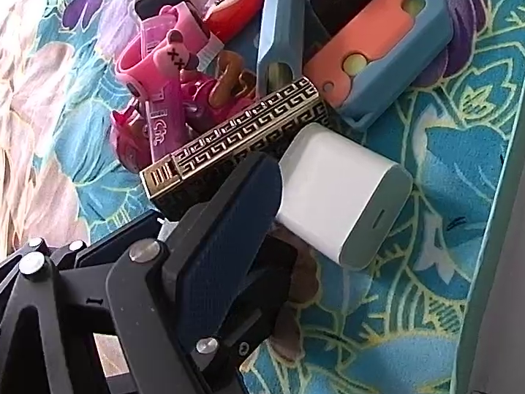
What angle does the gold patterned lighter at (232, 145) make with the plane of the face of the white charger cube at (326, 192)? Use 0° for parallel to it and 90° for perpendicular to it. 15°
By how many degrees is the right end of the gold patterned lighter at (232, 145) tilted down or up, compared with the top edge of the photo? 34° up
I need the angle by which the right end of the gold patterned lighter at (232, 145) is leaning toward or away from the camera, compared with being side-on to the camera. 2° toward
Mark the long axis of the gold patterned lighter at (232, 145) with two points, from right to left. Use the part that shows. (317, 89) and (150, 201)
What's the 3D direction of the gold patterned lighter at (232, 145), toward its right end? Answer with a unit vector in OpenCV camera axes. x=0.82, y=-0.58, z=-0.05
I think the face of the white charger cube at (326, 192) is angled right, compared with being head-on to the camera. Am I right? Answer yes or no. no
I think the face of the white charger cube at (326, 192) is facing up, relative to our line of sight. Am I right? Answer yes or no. yes
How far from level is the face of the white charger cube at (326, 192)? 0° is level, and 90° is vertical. 5°
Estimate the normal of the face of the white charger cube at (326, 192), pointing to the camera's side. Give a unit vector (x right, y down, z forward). x=-0.57, y=-0.29, z=-0.77
